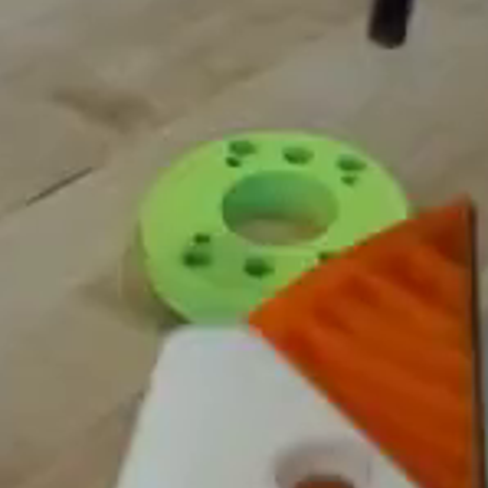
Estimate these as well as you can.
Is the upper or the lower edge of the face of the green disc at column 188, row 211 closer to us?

The lower edge.

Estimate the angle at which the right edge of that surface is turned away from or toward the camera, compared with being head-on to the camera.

5° toward the camera.

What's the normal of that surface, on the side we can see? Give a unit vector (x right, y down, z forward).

(-0.03, -0.73, -0.68)

